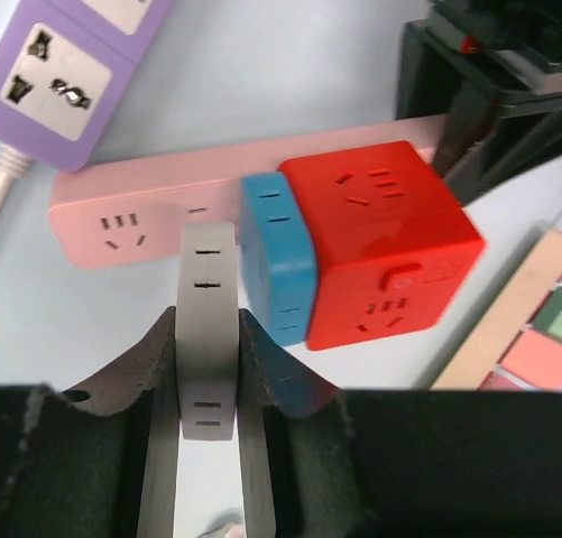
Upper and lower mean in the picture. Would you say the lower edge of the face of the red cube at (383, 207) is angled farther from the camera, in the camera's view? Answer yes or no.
no
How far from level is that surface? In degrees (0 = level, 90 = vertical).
62°
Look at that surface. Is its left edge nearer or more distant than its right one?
nearer
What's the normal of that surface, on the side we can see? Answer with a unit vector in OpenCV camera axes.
(0.09, -0.56, -0.83)
